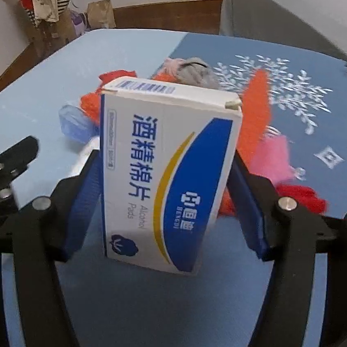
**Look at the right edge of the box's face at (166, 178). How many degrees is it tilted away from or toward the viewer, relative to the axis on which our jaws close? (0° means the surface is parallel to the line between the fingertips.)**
9° toward

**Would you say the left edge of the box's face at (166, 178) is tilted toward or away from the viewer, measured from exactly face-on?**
away

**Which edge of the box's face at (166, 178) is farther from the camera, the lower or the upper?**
lower

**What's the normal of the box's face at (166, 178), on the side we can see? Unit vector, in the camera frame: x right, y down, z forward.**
x=-0.13, y=0.51, z=-0.85

